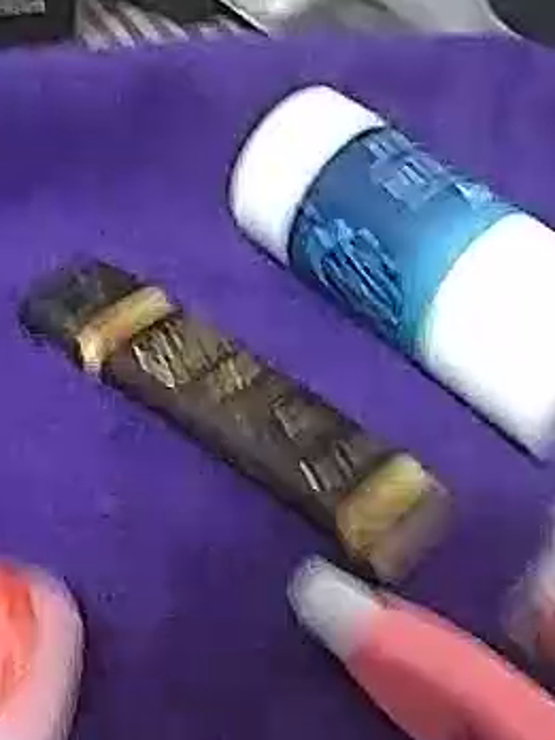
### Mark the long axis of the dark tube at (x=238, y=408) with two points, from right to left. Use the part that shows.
(x=429, y=552) and (x=40, y=274)

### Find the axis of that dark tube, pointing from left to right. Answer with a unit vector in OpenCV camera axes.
[0.77, 0.53, -0.36]

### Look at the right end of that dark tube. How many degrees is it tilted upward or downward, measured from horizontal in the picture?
36° downward

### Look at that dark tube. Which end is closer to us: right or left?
the right end

